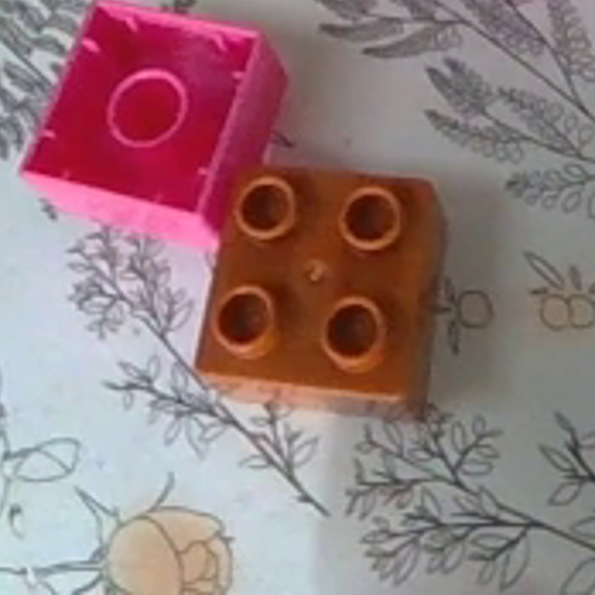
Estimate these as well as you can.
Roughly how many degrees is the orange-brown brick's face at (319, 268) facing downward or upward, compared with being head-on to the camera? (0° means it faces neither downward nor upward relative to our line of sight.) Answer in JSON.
{"direction": "up", "degrees": 17}
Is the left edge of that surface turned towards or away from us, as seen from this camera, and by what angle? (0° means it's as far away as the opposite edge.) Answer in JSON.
{"direction": "away", "degrees": 11}
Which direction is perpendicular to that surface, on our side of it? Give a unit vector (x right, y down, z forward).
(-0.19, -0.27, -0.94)
